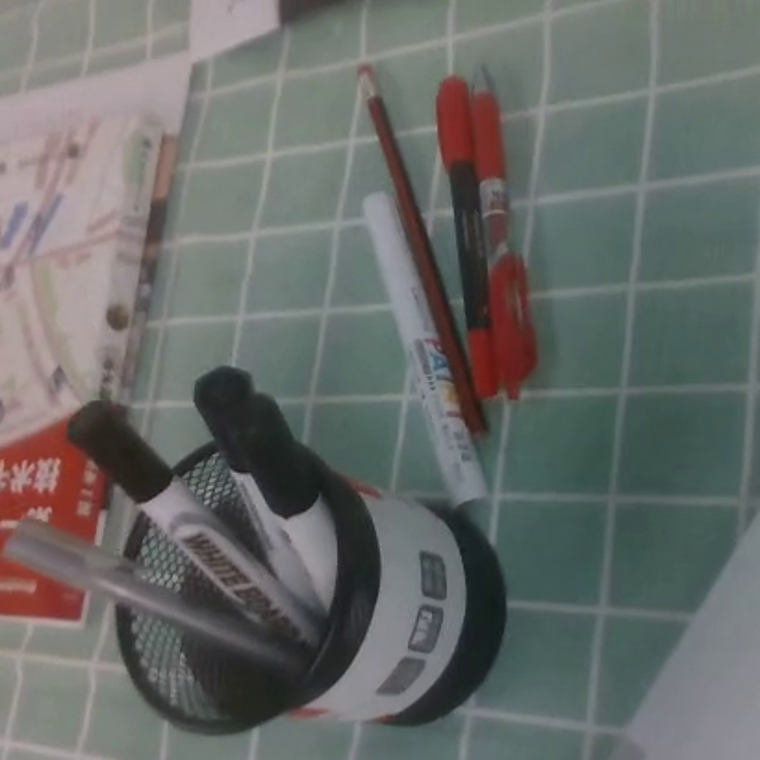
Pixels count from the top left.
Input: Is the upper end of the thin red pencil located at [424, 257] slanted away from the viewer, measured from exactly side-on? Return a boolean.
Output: True
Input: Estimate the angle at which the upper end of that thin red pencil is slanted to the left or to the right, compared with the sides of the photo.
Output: 18 deg to the left.
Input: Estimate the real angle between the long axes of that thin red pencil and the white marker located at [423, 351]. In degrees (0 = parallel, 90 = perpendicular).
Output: 1 deg.
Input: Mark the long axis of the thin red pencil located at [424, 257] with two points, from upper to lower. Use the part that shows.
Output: [362, 65] and [480, 434]
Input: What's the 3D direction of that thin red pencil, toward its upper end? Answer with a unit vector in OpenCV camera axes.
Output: x=-0.22, y=-0.83, z=0.51
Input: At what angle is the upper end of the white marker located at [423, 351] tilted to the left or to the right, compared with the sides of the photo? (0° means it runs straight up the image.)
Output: 18 deg to the left.
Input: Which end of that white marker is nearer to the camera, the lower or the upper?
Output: The lower end.
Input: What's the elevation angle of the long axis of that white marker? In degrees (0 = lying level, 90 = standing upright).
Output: 1 deg.
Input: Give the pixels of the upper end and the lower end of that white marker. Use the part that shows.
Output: [373, 193] and [470, 502]
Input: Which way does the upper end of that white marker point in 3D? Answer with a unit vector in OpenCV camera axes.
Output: x=-0.23, y=-0.82, z=0.52
